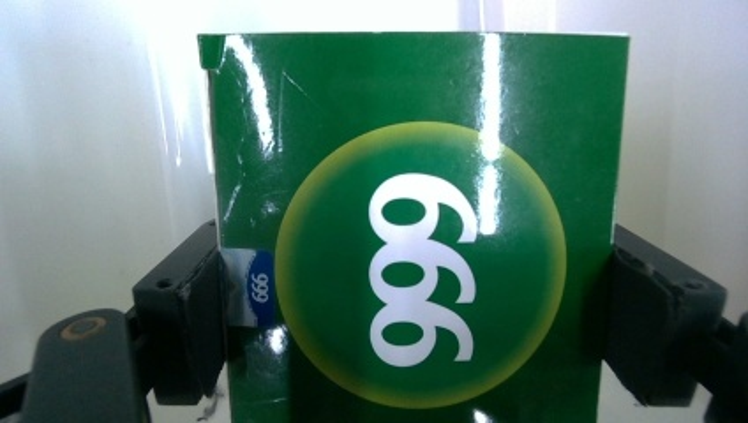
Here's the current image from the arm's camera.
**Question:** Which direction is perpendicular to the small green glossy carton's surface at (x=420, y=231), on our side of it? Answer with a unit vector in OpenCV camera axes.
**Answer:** x=0.01, y=0.12, z=-0.99

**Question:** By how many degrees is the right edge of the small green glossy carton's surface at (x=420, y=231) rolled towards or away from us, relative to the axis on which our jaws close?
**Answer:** 0 degrees

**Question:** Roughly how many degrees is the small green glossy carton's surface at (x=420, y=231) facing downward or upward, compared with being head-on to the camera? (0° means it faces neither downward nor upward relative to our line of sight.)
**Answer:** 10 degrees downward

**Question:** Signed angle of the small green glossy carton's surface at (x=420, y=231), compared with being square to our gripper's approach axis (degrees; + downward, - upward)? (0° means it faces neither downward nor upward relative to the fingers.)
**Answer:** -11

